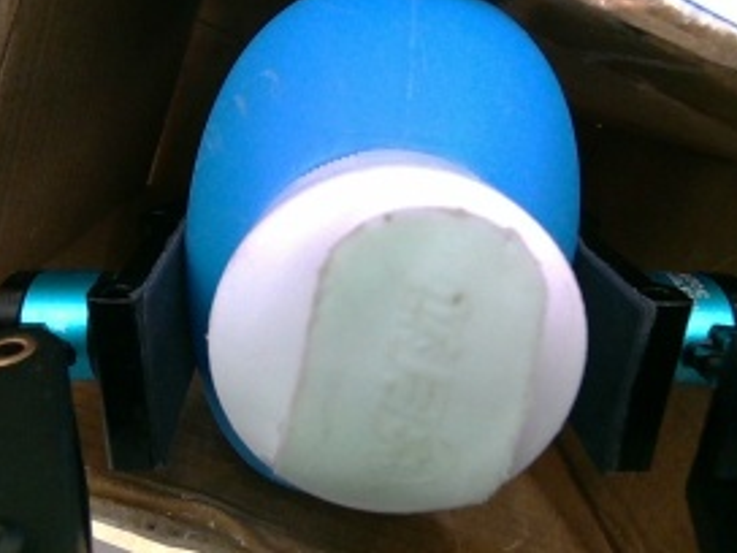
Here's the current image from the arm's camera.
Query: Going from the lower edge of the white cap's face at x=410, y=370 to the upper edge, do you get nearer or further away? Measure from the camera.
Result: Nearer
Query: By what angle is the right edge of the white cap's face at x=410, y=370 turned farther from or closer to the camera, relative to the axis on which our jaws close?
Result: Closer by 2°
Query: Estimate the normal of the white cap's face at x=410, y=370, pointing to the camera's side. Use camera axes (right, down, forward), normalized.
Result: x=0.06, y=0.30, z=-0.95
